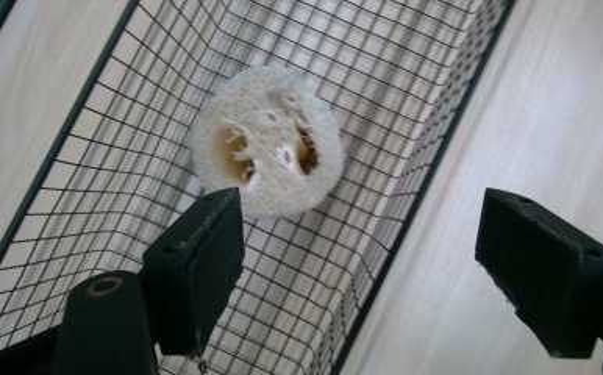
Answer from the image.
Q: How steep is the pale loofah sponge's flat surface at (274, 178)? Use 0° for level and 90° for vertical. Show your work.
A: Normal (right, down, forward): [-0.13, 0.22, -0.97]
Up: [-0.10, -0.04, -0.99]
Result: 15 deg
